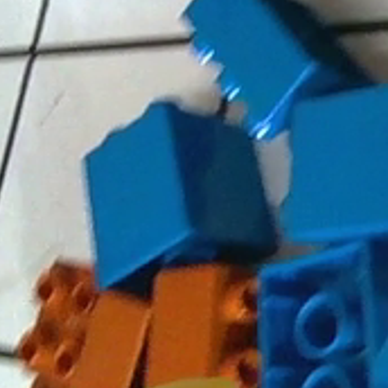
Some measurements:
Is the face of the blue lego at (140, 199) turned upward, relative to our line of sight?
yes
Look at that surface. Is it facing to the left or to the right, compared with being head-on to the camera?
left
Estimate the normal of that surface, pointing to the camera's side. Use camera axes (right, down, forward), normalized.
(-0.74, -0.19, -0.65)
